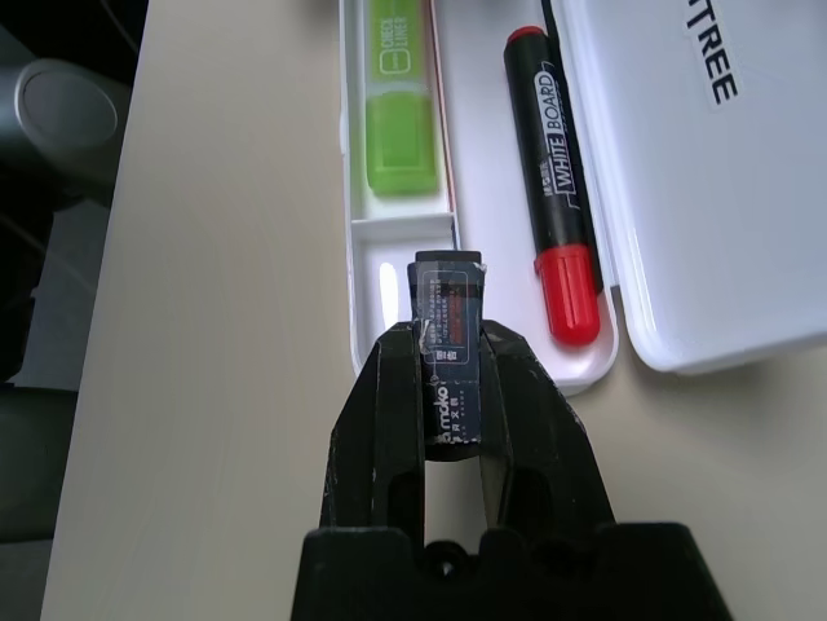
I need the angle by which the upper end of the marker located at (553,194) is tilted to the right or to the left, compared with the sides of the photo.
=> Left by 10 deg.
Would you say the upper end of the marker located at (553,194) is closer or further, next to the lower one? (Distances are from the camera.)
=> Further.
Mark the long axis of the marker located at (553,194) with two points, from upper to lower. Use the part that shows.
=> (523,27) and (580,346)
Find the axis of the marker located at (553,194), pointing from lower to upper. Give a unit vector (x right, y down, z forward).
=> [-0.09, -0.96, 0.25]
